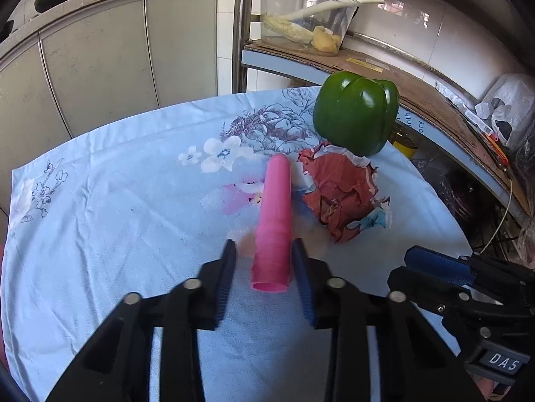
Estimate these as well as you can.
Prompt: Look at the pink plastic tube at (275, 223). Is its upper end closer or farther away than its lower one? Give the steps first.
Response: Ends: upper (280, 153); lower (268, 292)
Axis, lower to upper (right, down, forward): (0.09, -0.77, 0.63)
Result: farther away

